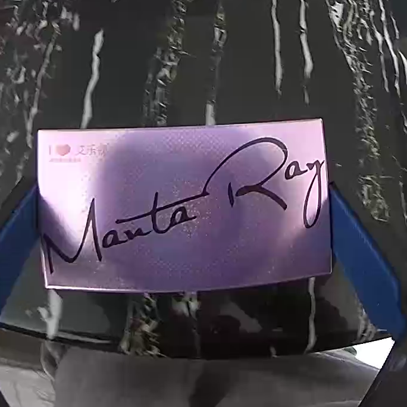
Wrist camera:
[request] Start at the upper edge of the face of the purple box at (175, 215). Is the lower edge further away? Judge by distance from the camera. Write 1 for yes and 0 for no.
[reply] 1
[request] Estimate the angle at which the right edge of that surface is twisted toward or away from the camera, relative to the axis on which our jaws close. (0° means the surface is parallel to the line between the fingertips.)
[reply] 0°
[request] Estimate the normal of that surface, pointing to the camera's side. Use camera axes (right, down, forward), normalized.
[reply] [0.09, 0.11, -0.99]
